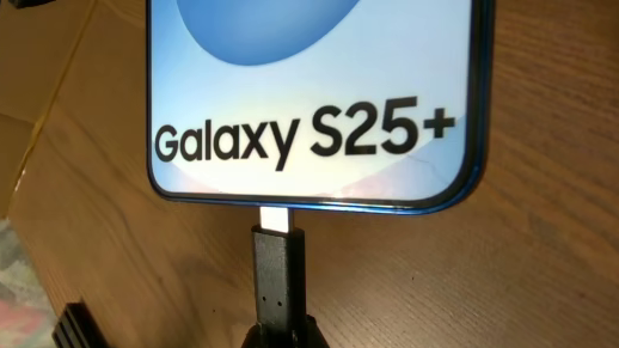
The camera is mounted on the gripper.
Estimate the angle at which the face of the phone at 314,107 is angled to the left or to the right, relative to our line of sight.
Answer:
23° to the left
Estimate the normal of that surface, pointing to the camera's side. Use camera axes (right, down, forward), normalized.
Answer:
x=-0.39, y=-0.05, z=-0.92
